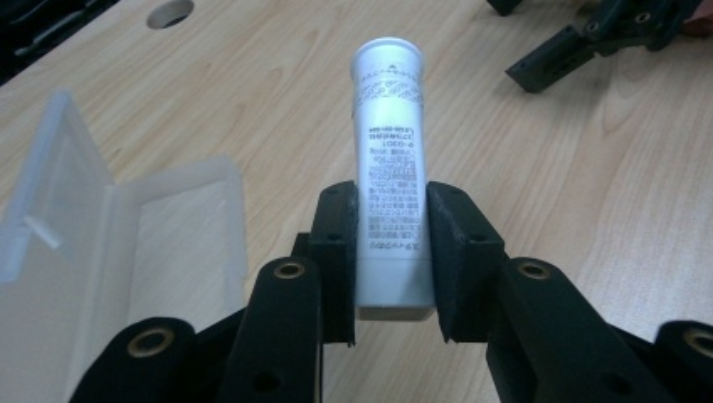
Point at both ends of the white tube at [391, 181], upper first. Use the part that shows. [386, 37] and [394, 320]
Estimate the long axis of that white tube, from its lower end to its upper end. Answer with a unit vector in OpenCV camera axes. x=0.01, y=-0.93, z=0.37
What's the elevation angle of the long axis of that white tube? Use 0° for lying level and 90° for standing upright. 10°
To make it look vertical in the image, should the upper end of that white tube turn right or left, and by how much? turn it 2° right
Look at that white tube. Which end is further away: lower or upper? the upper end
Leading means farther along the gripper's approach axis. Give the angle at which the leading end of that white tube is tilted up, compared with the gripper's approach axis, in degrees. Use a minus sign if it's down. 51
